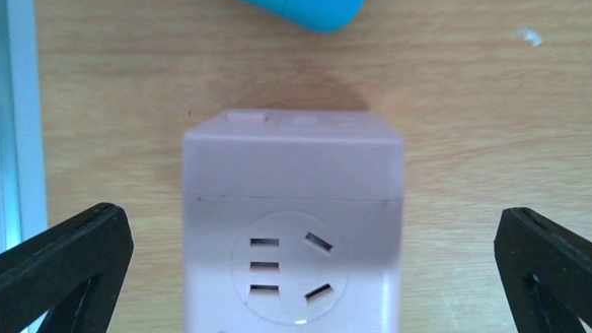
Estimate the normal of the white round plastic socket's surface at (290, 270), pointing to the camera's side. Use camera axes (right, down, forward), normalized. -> (-0.05, 0.26, -0.96)
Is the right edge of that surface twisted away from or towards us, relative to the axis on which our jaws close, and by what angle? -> 0 degrees
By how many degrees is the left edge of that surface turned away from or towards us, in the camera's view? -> 4 degrees away
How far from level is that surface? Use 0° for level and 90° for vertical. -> 1 degree
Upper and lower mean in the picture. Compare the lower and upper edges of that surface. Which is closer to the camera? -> upper
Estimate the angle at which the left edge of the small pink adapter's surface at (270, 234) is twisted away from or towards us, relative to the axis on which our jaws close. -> 1 degree towards
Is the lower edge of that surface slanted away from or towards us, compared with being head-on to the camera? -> away
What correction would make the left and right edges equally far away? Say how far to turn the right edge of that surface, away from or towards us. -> turn it 6 degrees away from us
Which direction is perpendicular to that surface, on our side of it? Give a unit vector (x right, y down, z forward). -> (-0.04, 0.25, -0.97)
